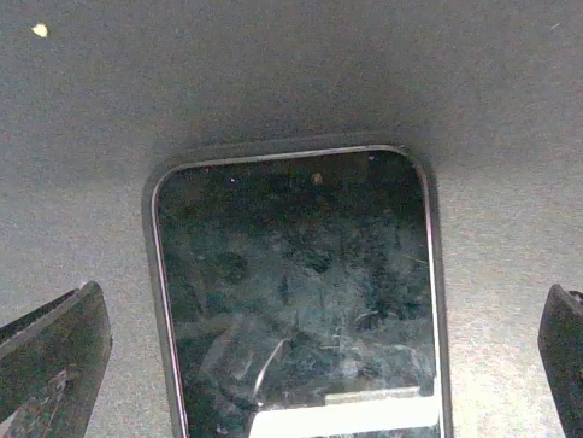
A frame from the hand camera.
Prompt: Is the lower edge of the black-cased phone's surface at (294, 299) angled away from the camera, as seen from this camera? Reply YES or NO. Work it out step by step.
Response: Normal (right, down, forward): (-0.04, 0.29, -0.96)
Result: YES

